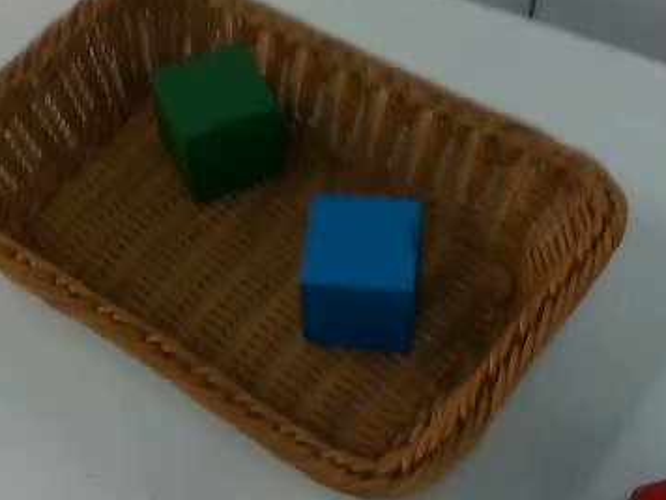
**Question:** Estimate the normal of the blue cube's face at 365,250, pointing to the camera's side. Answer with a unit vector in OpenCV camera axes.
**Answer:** (-0.02, -0.60, -0.80)

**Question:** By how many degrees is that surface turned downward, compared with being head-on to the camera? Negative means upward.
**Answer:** -37

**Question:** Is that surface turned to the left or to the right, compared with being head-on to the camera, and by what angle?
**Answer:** 0°

